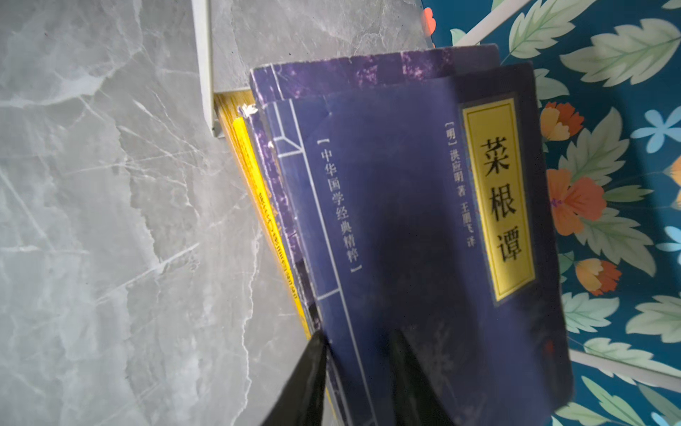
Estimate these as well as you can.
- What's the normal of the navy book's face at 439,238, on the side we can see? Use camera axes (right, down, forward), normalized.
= (0.31, 0.03, -0.95)
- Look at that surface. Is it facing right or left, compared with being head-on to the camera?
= Right.
